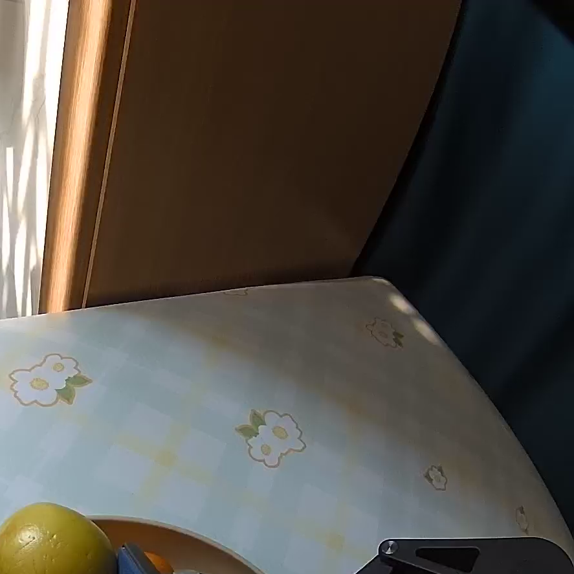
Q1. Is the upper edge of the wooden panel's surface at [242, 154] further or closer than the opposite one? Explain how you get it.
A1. Normal (right, down, forward): (0.58, 0.63, -0.52)
Result: closer

